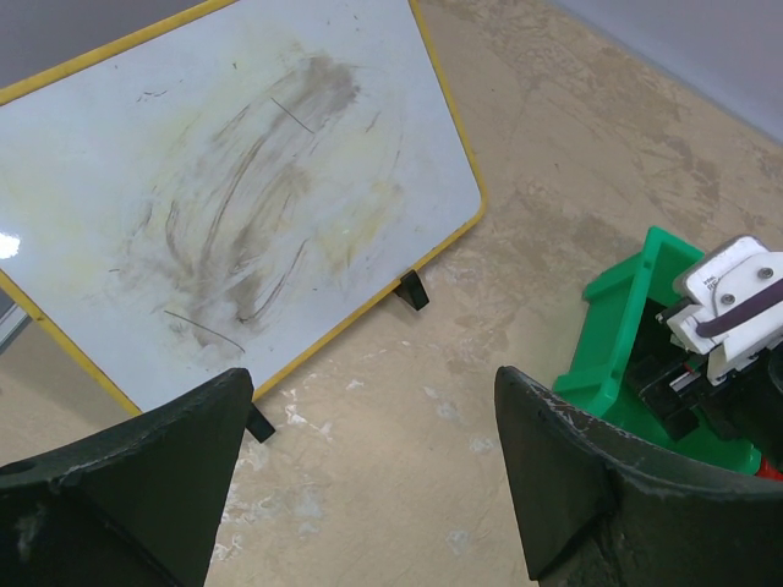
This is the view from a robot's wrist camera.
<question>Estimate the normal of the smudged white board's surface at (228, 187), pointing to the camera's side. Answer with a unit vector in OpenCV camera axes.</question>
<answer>(0.54, 0.20, -0.82)</answer>
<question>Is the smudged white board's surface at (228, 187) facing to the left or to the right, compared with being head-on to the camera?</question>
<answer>to the right</answer>
